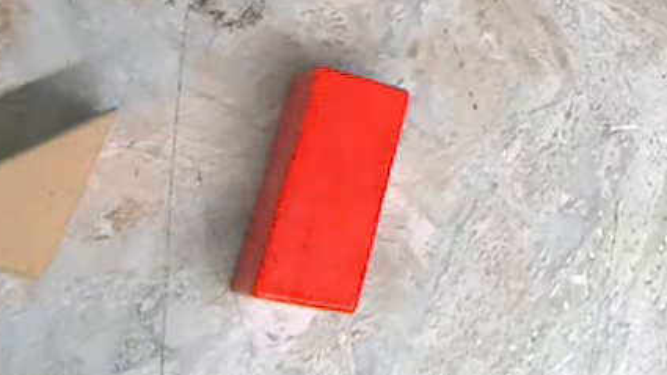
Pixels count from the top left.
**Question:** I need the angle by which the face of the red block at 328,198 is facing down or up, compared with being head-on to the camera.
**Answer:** 2 deg up.

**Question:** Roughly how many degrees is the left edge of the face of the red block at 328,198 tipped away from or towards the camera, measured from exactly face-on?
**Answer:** 12 deg towards.

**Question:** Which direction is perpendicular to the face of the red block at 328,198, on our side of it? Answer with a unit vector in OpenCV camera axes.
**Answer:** [0.20, -0.04, -0.98]

